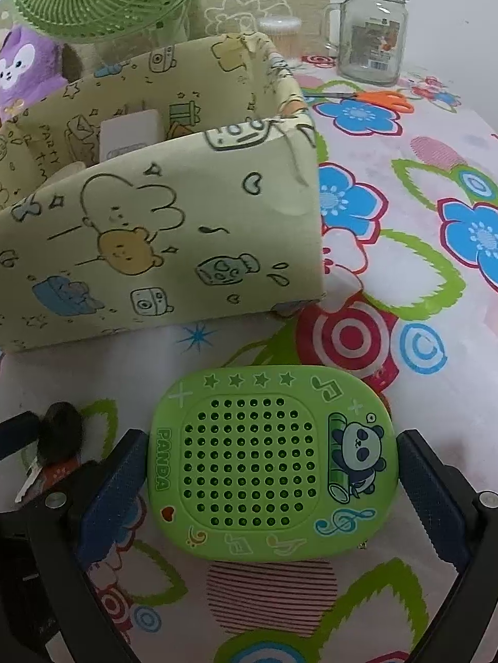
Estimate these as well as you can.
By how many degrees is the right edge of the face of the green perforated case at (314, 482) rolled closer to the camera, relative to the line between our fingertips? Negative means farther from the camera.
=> 1
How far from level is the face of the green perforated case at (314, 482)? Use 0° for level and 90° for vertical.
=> 5 degrees
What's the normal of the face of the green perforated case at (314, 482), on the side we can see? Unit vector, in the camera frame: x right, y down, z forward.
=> (-0.07, -0.48, -0.87)
